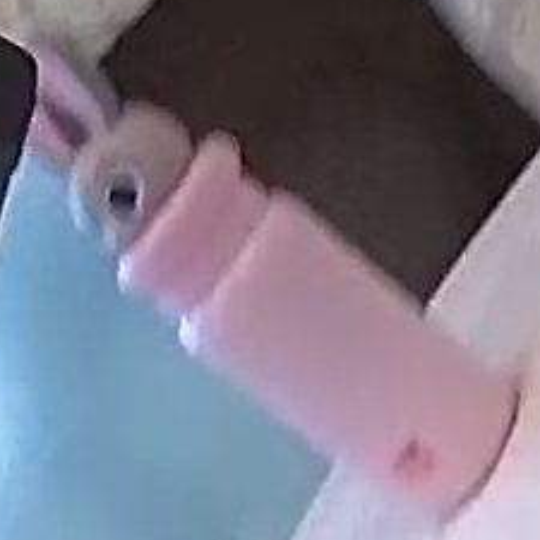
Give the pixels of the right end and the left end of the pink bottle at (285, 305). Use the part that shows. (486, 476) and (93, 128)
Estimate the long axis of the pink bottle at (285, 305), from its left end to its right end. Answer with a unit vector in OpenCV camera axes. x=0.76, y=0.63, z=0.19
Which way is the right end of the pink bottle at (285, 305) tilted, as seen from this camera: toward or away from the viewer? away from the viewer
